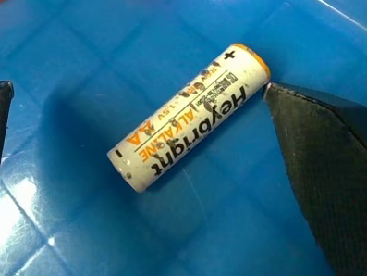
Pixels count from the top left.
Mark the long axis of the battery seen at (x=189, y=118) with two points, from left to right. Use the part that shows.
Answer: (x=124, y=178) and (x=256, y=54)
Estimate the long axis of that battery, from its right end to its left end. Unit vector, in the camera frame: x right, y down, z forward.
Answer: [-0.72, 0.69, -0.13]
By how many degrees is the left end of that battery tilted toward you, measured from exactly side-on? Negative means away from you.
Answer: 11
